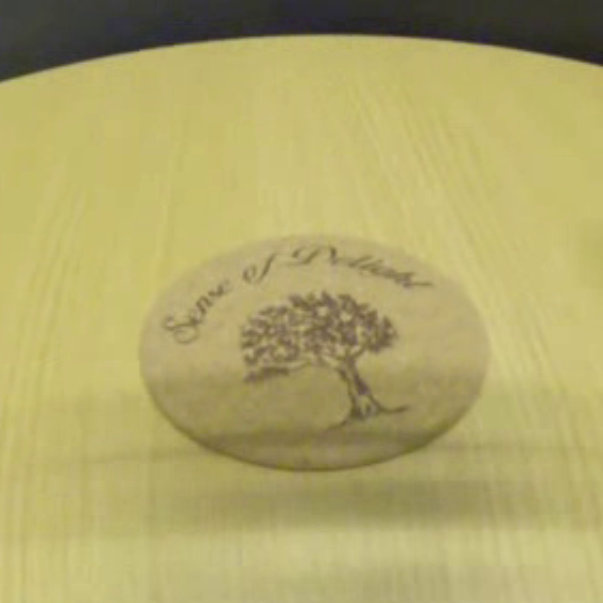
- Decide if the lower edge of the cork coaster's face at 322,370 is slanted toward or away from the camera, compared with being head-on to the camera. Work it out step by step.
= Normal (right, down, forward): [0.04, -0.69, -0.72]
Result: Toward
